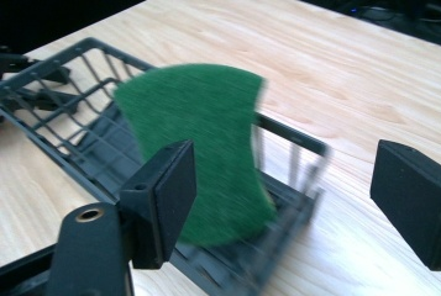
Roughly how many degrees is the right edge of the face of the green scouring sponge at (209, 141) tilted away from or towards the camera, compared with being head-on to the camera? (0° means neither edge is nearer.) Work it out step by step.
Normal (right, down, forward): (-0.22, 0.17, -0.96)
Result: Towards the camera by 15 degrees.
